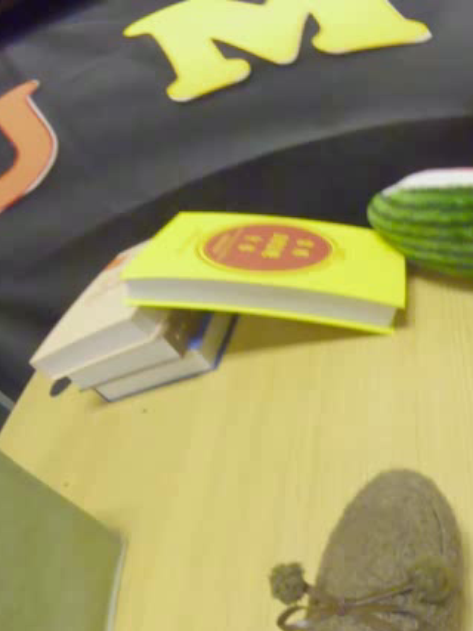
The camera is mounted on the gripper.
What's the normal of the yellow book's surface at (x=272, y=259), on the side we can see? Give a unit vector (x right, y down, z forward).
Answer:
x=0.01, y=-0.79, z=-0.61
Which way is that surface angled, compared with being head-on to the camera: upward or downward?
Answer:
upward
